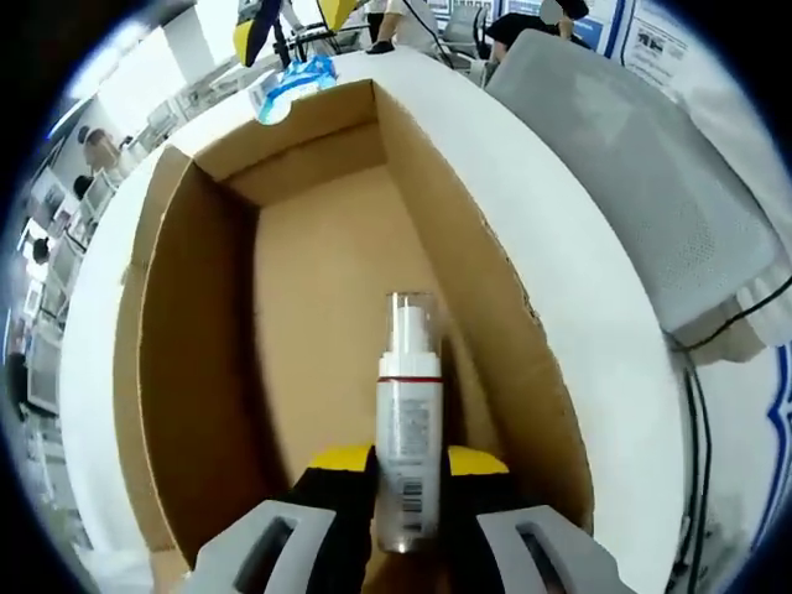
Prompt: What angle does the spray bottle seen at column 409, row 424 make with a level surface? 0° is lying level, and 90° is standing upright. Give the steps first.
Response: Ends: upper column 411, row 293; lower column 406, row 552
Axis, lower to upper (right, down, forward): [0.04, -0.88, 0.48]
Up: [-0.07, -0.41, -0.91]
Result: 4°

